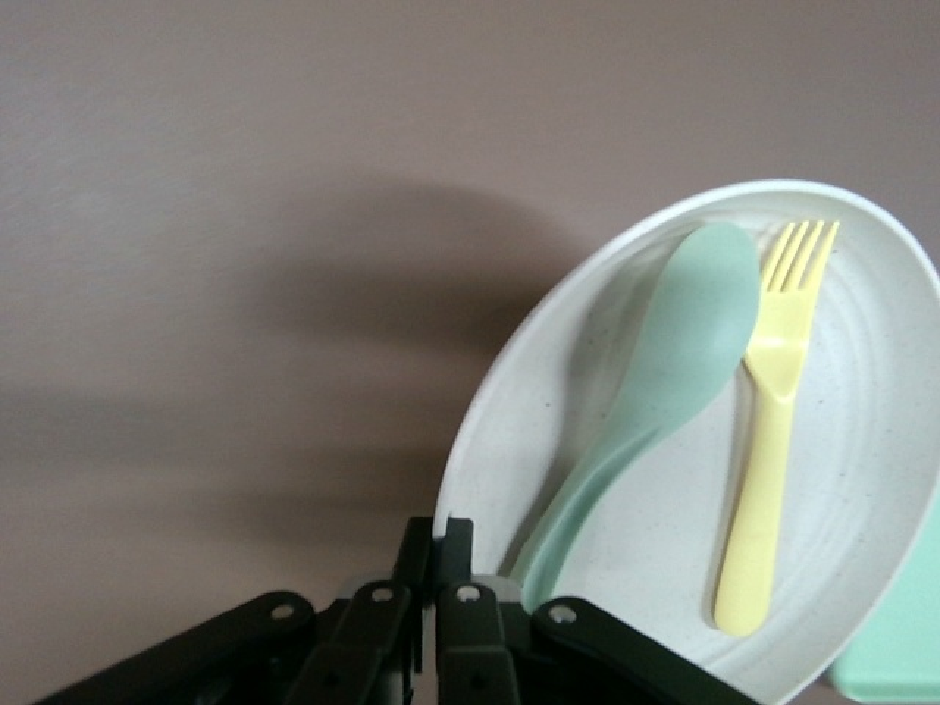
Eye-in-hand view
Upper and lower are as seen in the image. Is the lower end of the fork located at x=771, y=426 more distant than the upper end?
yes
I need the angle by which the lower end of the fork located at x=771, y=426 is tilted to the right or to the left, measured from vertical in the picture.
8° left
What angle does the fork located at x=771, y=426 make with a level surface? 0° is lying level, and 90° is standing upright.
5°
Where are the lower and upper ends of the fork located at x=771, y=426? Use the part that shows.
x=742, y=638 and x=798, y=220
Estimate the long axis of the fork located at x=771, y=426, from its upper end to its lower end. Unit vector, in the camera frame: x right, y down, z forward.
(0.04, 0.96, 0.29)
